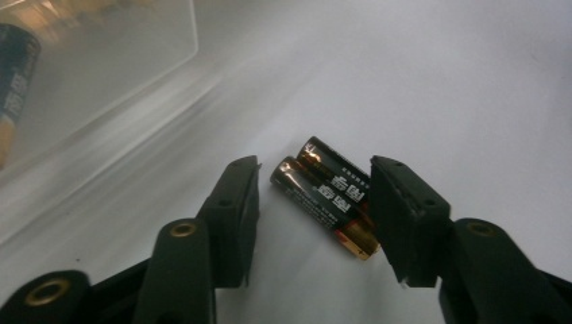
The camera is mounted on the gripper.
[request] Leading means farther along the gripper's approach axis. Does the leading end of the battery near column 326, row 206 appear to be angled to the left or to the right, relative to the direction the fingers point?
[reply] to the left
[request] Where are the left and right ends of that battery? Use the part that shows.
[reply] column 279, row 165 and column 376, row 250
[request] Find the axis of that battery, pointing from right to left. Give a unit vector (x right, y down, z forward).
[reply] [-0.74, -0.64, 0.20]
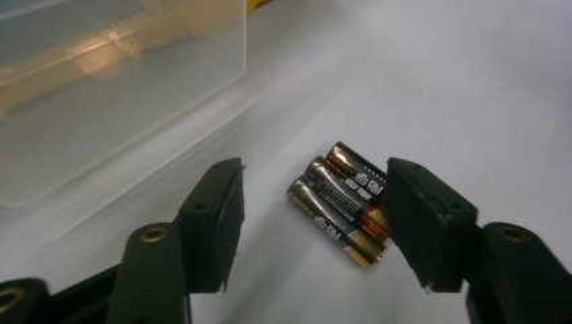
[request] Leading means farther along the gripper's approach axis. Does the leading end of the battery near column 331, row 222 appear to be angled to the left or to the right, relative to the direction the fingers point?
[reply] to the left
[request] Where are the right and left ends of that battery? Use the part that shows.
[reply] column 375, row 262 and column 291, row 184
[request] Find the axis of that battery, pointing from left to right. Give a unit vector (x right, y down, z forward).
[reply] [0.70, 0.63, -0.35]
